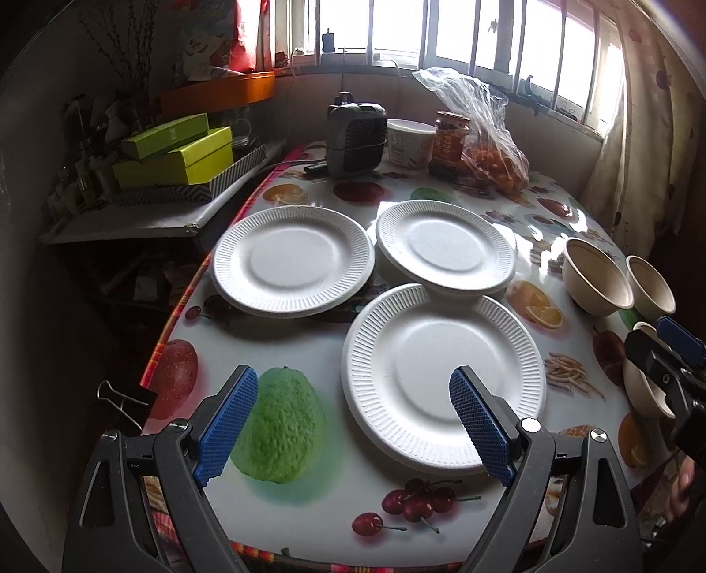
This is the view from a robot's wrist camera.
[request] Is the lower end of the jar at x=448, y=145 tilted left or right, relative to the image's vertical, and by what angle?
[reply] 10° left
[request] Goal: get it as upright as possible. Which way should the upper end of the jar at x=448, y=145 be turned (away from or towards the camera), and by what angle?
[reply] turn it 1° towards the camera
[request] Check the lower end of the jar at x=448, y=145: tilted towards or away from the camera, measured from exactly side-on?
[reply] away from the camera
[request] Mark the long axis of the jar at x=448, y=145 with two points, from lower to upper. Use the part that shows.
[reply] x=442, y=178 and x=453, y=113
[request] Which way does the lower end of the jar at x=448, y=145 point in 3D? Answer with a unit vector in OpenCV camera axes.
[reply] (-0.03, 0.72, 0.70)
